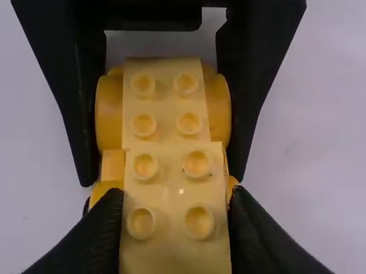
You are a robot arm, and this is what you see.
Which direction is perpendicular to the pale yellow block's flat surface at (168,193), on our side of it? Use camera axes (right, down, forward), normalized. x=0.05, y=-0.24, z=-0.97
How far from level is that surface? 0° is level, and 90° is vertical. 8°
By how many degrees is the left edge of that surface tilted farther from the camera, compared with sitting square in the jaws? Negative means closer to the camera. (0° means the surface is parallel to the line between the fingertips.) -2
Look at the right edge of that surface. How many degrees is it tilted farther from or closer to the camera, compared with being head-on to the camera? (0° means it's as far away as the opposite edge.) 0°
